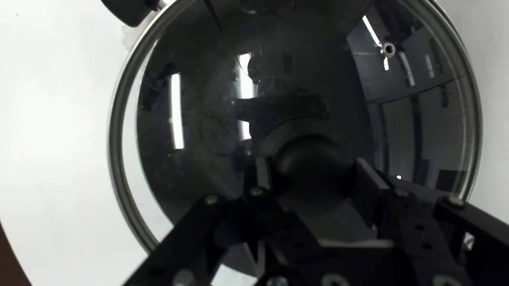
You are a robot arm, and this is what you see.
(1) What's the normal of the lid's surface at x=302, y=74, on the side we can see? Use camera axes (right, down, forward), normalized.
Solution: (0.04, 0.17, -0.98)
